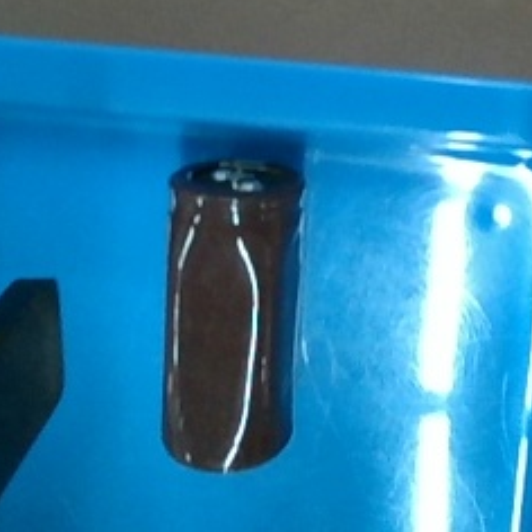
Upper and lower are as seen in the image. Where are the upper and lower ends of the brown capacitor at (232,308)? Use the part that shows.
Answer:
(236,160) and (227,472)
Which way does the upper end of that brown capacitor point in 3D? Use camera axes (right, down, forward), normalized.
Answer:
x=0.02, y=-0.94, z=-0.35
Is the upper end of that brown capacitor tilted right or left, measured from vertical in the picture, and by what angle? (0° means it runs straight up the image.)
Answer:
right by 2 degrees
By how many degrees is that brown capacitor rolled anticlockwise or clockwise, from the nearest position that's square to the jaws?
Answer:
clockwise by 4 degrees
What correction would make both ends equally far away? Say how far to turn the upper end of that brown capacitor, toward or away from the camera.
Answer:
turn it away from the camera by 24 degrees
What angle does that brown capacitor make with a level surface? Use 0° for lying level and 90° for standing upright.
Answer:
1 degree
